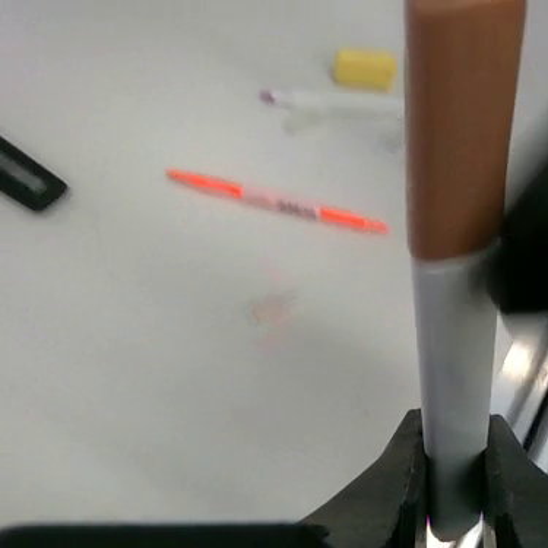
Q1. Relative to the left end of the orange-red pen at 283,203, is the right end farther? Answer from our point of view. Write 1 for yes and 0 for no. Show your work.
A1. Ends: right 386,230; left 166,174
Axis, left to right (right, down, forward): (0.97, 0.21, -0.14)
Result: 0

